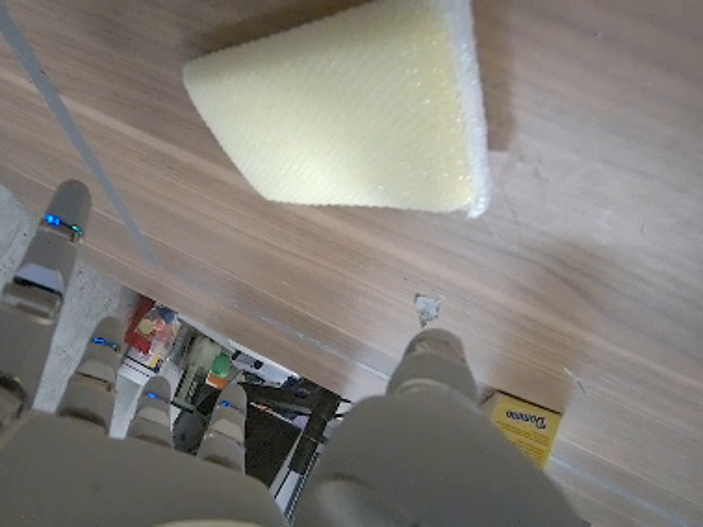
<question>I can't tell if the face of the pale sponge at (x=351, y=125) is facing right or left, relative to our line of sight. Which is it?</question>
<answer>Left.</answer>
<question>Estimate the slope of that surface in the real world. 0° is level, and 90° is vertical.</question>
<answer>3°.</answer>
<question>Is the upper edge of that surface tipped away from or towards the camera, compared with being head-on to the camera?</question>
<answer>Towards.</answer>
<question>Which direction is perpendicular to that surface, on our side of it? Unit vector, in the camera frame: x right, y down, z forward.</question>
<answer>[-0.36, 0.81, -0.46]</answer>
